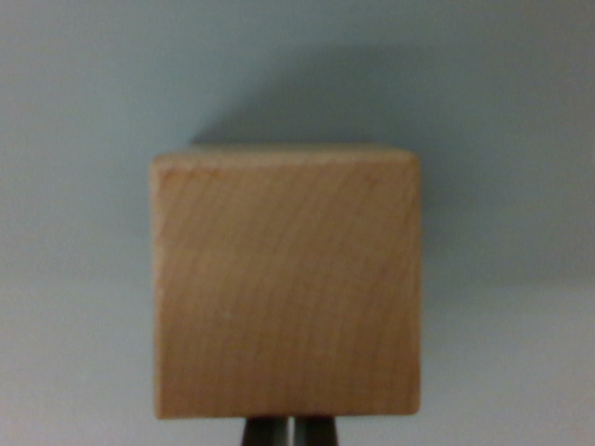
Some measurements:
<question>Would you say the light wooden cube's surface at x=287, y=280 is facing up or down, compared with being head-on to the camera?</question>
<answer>Down.</answer>
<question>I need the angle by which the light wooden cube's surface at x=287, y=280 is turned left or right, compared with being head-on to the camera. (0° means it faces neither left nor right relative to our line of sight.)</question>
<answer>Right by 1 deg.</answer>
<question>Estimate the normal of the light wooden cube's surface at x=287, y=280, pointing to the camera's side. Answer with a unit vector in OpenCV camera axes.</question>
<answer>[0.03, 0.16, -0.99]</answer>
